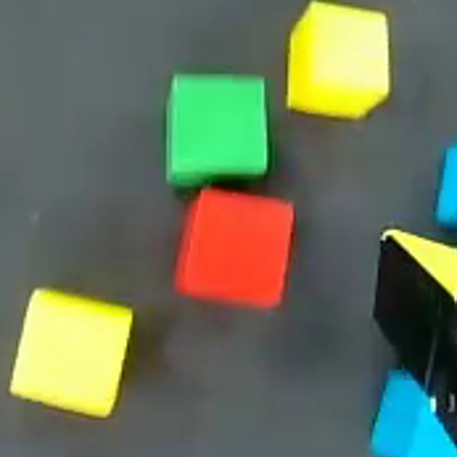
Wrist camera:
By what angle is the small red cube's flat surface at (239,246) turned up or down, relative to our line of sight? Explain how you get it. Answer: Normal (right, down, forward): (0.19, -0.09, -0.98)
Result: up by 3 degrees
